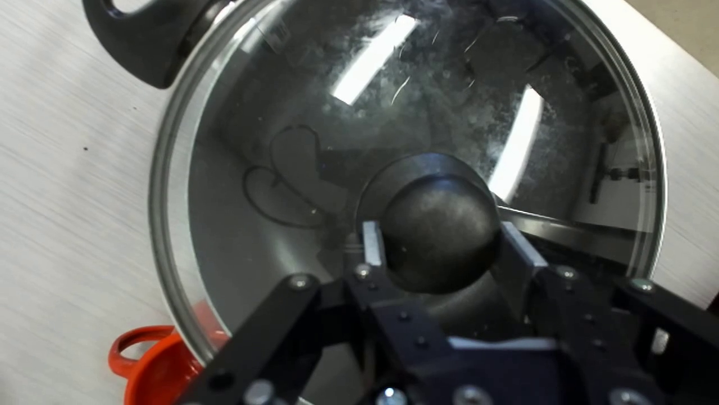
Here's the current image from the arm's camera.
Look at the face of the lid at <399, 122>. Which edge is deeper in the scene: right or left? right
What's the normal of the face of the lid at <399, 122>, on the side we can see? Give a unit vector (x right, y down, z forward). (0.09, 0.06, -0.99)
